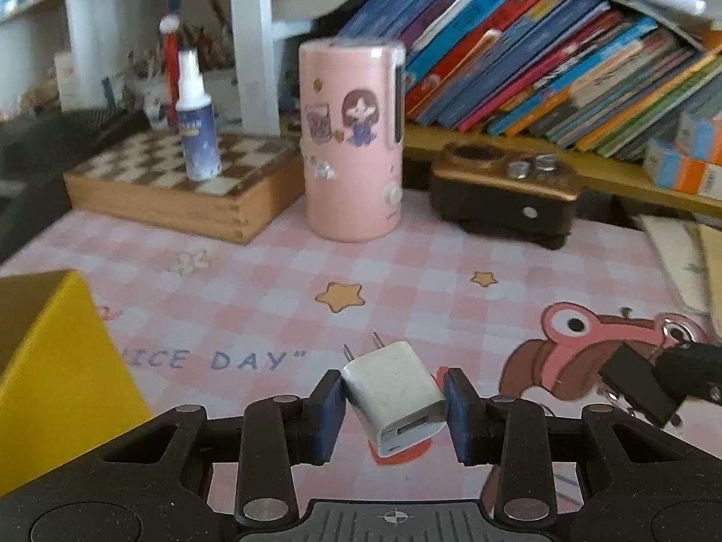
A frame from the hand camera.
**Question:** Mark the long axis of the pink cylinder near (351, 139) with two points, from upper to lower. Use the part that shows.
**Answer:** (353, 38) and (351, 241)

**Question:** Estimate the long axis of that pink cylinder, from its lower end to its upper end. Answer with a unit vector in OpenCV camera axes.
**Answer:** (0.00, -0.82, -0.57)

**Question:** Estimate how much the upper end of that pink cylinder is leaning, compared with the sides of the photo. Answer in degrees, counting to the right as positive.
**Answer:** 1

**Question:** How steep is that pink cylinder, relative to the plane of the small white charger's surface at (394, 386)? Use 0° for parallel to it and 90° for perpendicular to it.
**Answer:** 77 degrees

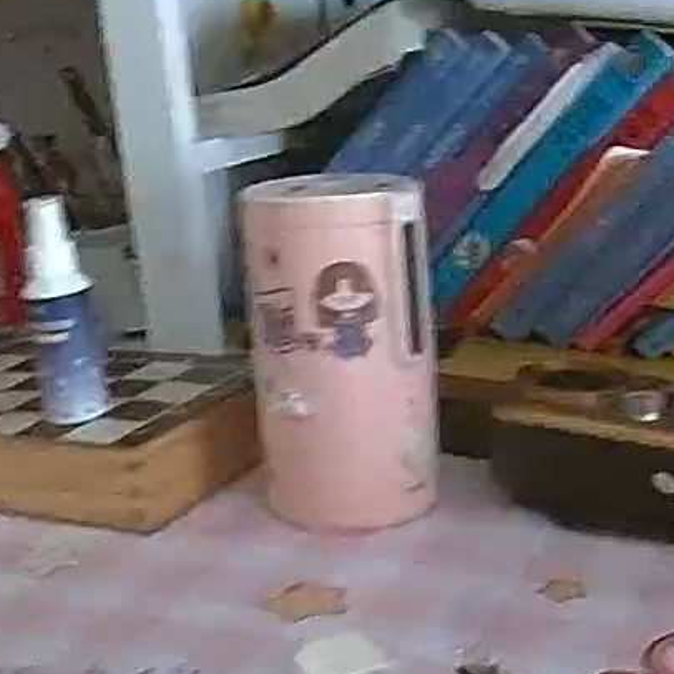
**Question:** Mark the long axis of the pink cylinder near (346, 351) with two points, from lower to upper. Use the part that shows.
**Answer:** (360, 529) and (329, 175)

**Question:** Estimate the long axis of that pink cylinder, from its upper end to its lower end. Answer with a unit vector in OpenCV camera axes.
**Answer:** (0.08, 0.97, 0.24)

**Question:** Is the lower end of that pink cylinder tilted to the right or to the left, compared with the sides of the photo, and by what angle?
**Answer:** 5 degrees right

